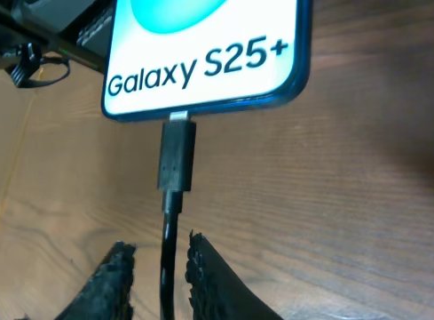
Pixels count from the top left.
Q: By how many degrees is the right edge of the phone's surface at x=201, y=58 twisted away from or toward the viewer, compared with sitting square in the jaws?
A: toward the viewer by 38 degrees
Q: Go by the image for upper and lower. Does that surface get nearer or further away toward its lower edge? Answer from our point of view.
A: nearer
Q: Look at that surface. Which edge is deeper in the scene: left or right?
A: the left edge
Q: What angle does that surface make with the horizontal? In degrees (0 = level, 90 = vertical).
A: 13 degrees
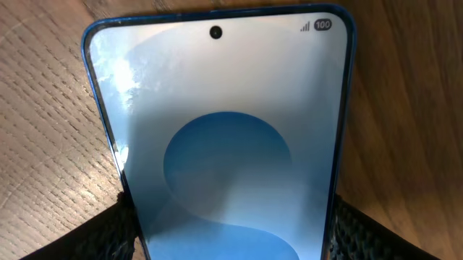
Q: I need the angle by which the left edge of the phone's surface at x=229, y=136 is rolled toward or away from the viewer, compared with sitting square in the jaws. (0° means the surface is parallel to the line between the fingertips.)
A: toward the viewer by 1 degree
